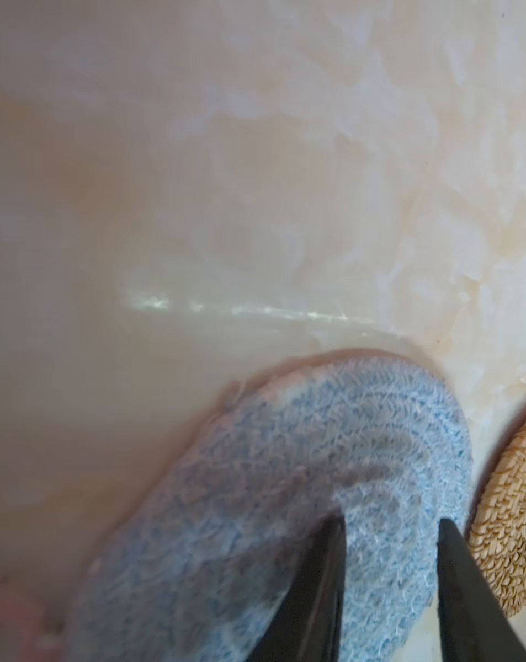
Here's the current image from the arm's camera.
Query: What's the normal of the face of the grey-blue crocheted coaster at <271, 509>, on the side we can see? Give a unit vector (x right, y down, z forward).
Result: [0.31, 0.18, -0.94]
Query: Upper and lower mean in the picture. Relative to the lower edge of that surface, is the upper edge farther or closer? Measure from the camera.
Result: closer
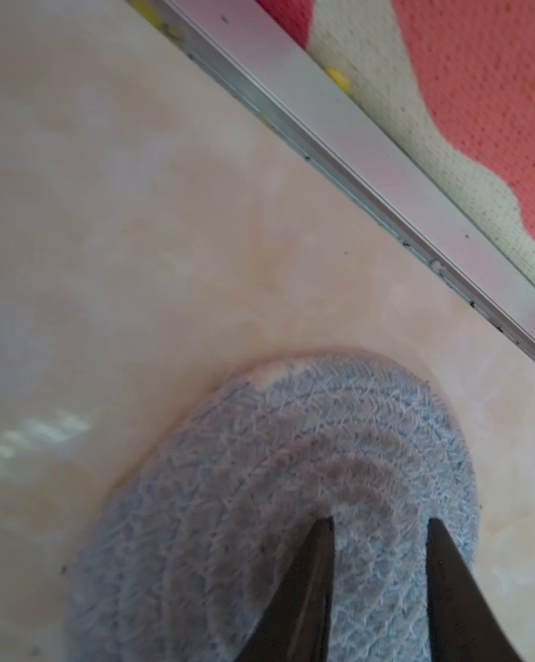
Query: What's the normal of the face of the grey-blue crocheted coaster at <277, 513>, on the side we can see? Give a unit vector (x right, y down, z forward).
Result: [0.20, -0.05, -0.98]
